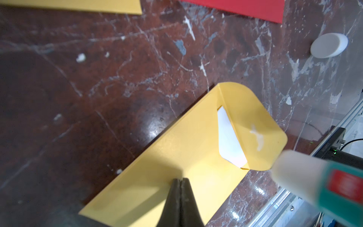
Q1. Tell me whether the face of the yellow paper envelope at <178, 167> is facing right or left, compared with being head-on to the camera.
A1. Right

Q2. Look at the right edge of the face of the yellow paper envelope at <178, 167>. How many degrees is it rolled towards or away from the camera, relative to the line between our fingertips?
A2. Away by 27 degrees

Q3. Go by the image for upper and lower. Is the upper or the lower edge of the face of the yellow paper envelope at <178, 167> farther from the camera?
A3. Lower

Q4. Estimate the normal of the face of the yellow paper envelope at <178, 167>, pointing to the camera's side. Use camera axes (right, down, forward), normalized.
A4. [0.47, 0.25, -0.85]

